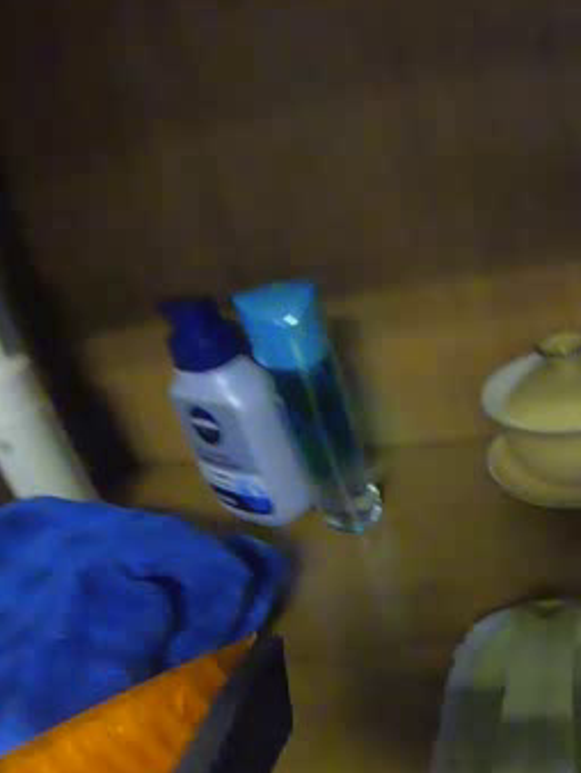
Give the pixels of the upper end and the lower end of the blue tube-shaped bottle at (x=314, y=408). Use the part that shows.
(x=266, y=284) and (x=365, y=529)

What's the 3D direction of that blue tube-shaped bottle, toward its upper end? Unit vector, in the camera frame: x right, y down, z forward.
(-0.30, -0.85, -0.42)

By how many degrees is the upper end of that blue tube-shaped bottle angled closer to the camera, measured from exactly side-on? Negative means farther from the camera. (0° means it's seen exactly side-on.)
29

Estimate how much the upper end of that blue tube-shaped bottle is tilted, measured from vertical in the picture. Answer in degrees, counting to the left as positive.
22

